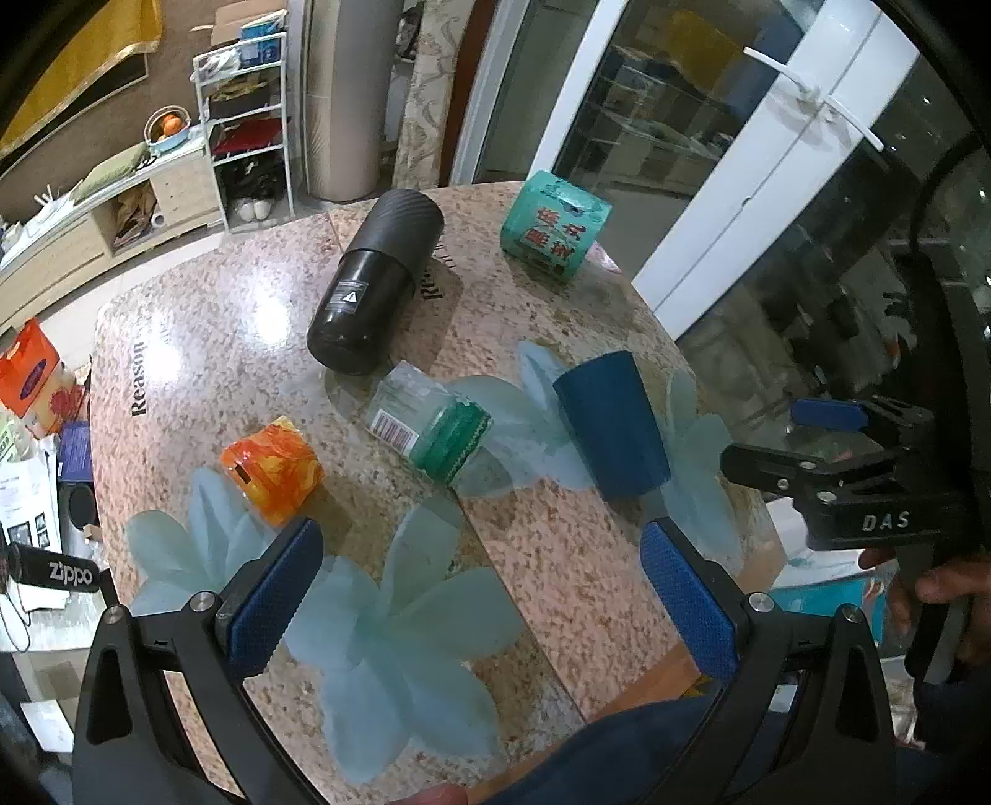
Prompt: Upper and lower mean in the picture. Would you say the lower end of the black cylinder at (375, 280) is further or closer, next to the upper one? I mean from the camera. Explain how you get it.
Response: Ends: lower (332, 369); upper (424, 194)
Axis, upper to lower (right, down, forward): [-0.23, 0.89, -0.39]
Result: Closer

